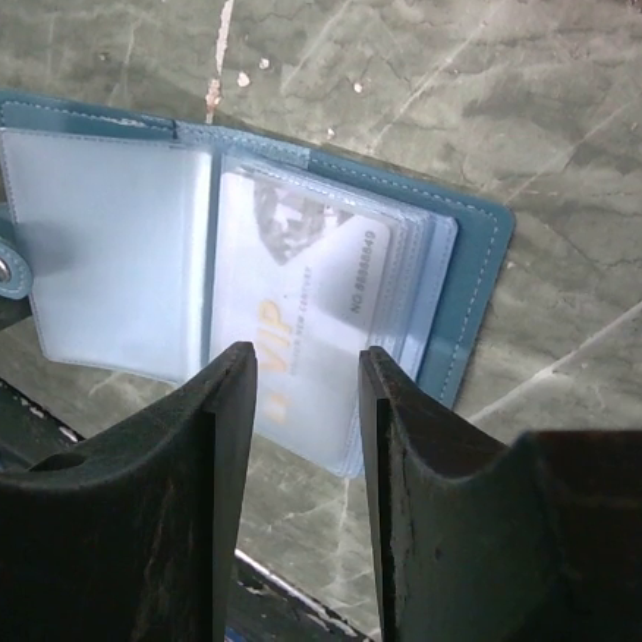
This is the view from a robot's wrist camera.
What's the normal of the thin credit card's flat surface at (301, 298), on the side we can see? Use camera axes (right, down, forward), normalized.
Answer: [-0.44, 0.42, -0.80]
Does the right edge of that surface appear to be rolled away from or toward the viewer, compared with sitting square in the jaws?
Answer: Toward.
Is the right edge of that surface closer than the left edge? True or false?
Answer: True.
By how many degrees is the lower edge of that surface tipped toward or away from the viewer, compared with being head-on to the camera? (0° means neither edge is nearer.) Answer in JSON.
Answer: {"direction": "away", "degrees": 26}
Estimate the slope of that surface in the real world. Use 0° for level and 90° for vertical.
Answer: 1 degree.
